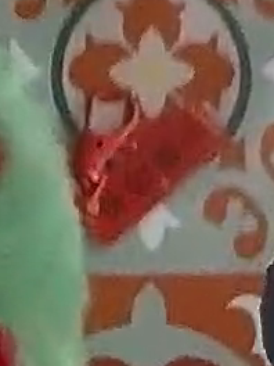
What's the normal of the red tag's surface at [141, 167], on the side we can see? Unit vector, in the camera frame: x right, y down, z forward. x=0.07, y=-0.19, z=-0.98
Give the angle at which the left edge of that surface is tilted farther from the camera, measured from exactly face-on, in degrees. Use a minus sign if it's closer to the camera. -5
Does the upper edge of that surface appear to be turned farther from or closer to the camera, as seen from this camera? farther
